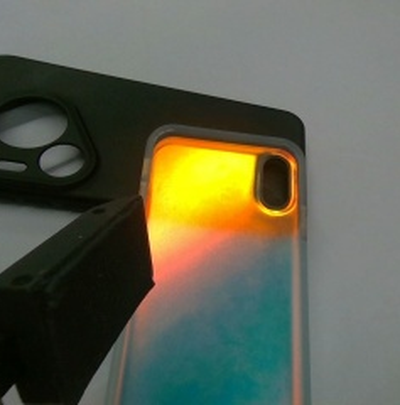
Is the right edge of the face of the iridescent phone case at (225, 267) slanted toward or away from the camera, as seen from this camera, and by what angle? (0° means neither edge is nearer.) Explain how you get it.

Normal (right, down, forward): [0.05, -0.38, -0.92]
Result: away from the camera by 6°

